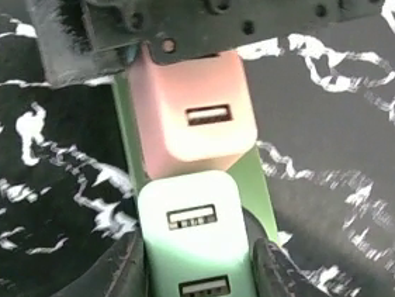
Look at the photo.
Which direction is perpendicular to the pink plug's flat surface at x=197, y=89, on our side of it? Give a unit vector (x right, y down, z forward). x=0.22, y=-0.18, z=-0.96
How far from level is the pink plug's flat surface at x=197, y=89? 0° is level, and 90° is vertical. 2 degrees
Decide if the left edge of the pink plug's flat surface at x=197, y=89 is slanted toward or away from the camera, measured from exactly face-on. Toward the camera
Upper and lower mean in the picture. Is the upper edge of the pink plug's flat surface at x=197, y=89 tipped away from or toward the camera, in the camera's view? Away from the camera
